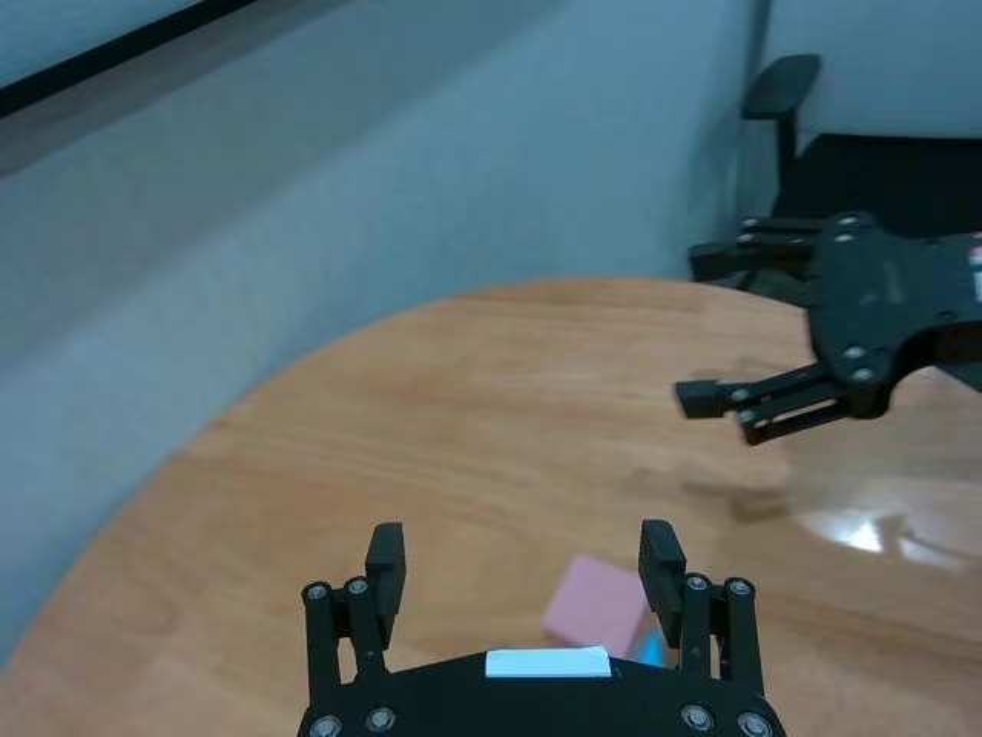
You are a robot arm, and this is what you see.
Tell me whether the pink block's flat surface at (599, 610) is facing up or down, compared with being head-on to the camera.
up
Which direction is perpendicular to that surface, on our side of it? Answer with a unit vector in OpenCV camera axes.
(-0.24, -0.70, -0.67)
